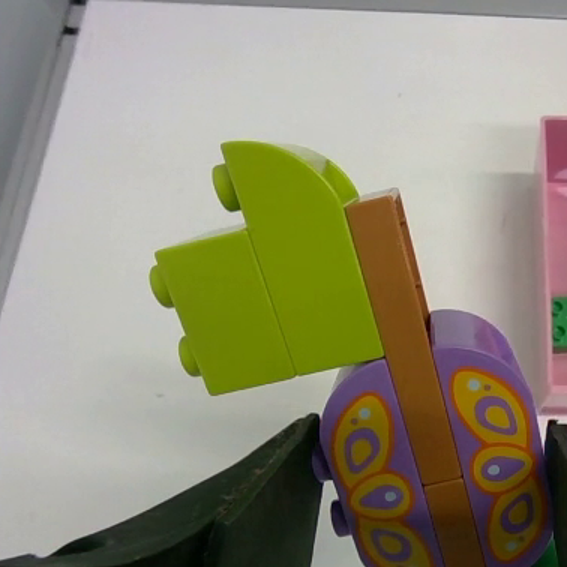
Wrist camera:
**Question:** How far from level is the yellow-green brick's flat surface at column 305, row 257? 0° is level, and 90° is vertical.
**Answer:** 34°

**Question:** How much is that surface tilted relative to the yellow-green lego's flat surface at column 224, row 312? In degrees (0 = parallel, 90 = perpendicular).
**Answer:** 2°

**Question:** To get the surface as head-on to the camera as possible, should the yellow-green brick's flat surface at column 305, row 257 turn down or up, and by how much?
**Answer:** turn it 9° up

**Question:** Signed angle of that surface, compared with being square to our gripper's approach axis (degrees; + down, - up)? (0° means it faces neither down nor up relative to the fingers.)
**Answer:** -31

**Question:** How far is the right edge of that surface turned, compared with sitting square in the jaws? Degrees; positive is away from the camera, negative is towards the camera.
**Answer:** 2

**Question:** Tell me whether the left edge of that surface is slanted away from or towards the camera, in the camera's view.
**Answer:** away from the camera

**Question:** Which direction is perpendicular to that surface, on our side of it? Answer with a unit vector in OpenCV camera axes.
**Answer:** (-0.25, 0.20, -0.95)

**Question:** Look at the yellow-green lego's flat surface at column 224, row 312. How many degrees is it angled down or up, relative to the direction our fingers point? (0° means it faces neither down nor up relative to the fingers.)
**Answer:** 30° up

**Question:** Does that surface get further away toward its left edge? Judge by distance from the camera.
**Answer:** yes

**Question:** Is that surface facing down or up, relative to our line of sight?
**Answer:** down

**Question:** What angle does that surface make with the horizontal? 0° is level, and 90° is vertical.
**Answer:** 35°

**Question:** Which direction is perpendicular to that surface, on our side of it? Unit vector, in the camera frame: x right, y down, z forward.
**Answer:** (-0.27, 0.22, -0.94)

